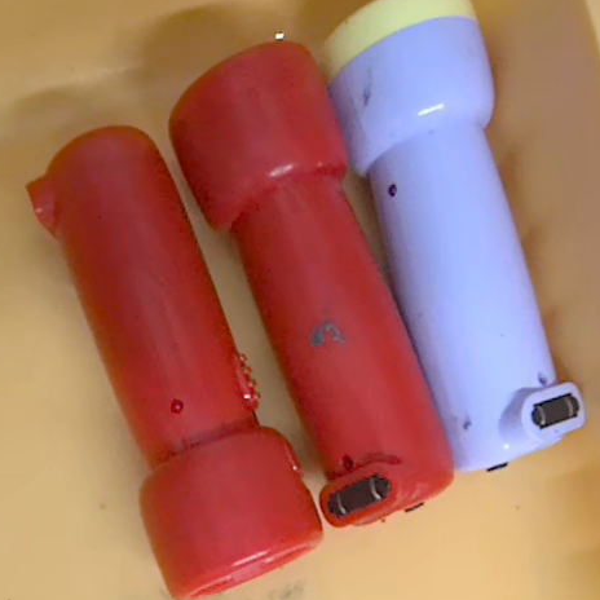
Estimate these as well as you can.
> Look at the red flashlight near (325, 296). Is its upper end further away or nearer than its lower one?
further away
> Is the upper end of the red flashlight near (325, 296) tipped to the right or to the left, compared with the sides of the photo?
left
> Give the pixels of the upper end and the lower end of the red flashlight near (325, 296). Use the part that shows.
(229, 58) and (409, 509)
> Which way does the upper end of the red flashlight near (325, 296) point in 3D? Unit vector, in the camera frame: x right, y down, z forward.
x=-0.40, y=-0.90, z=0.18
